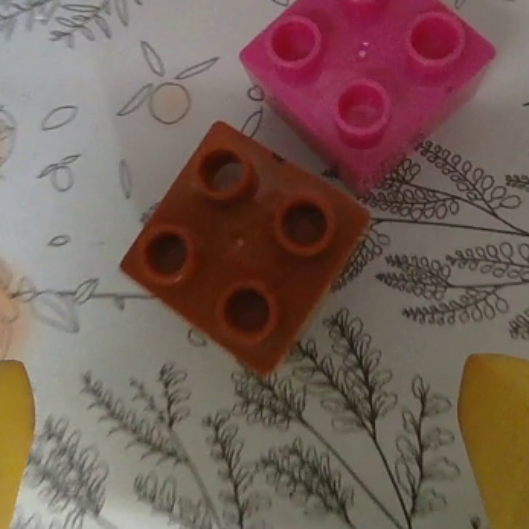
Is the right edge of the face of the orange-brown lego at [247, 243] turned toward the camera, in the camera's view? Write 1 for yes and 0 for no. 1
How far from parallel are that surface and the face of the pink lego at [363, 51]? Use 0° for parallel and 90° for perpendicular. 1 degree
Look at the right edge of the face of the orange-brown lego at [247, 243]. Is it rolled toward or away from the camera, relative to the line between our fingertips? toward the camera
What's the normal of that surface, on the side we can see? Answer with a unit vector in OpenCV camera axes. x=-0.17, y=-0.06, z=-0.98
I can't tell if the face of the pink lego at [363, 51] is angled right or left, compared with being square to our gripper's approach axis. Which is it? left
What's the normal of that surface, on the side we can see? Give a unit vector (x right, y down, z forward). x=-0.17, y=-0.06, z=-0.98
